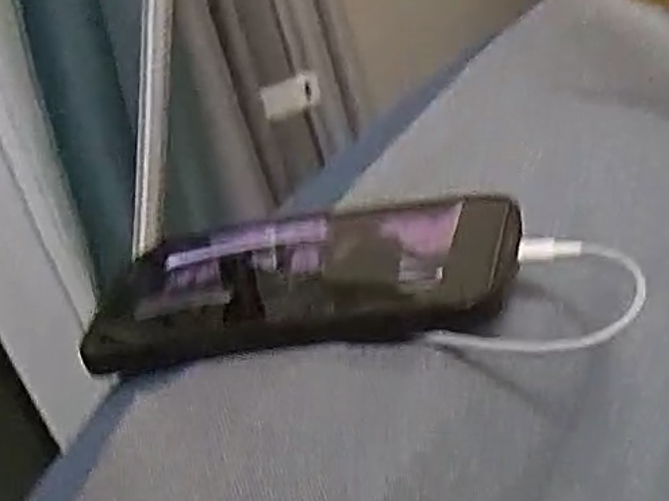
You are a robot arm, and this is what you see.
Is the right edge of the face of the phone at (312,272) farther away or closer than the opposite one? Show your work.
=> Normal (right, down, forward): [-0.22, -0.85, -0.48]
Result: Closer
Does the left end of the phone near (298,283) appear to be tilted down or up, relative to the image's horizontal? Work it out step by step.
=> Ends: left (77,325); right (524,257)
Result: Down
